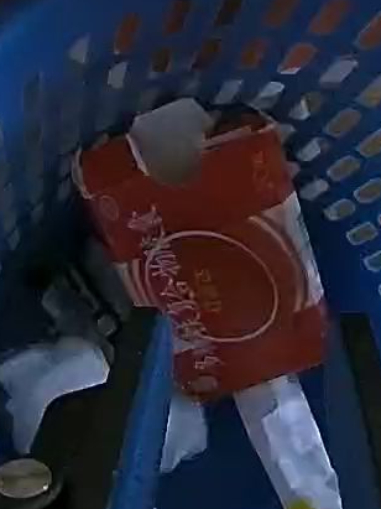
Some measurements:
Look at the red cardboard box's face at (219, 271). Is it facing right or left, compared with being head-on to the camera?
Right.
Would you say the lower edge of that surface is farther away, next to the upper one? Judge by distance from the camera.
Yes.
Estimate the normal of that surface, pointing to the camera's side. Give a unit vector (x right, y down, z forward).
[0.21, 0.53, -0.82]
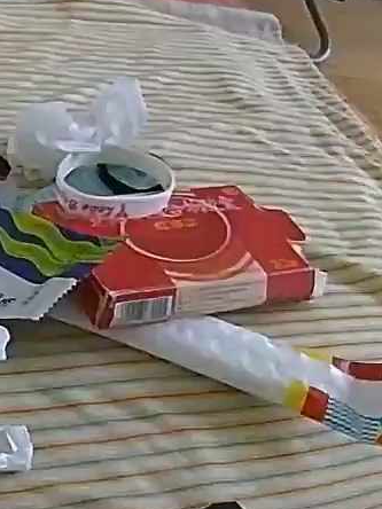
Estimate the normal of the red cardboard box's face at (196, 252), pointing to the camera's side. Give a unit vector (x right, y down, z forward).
[0.34, -0.78, -0.53]
